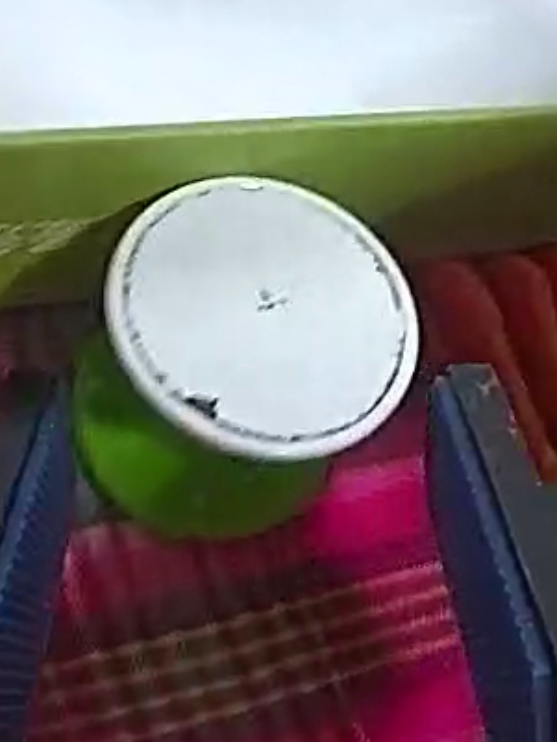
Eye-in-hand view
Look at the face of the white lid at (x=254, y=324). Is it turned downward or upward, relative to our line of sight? Up.
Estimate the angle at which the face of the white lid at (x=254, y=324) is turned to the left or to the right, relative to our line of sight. 19 deg right.
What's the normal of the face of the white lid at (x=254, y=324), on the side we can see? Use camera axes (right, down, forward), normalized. [0.30, -0.41, -0.86]
